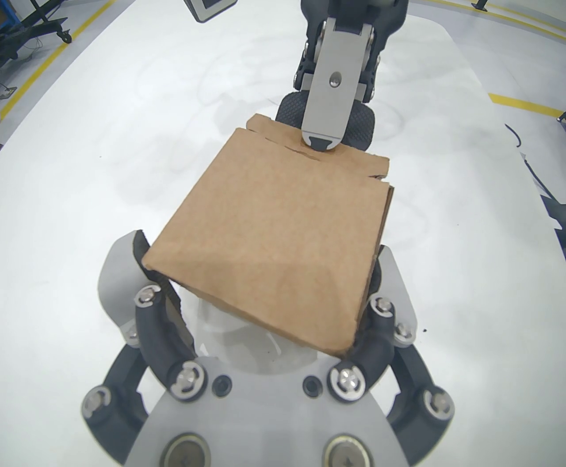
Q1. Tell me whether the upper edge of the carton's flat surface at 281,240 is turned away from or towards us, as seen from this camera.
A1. Away from us

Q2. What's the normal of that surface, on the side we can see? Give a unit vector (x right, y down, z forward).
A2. x=0.08, y=-0.39, z=-0.92

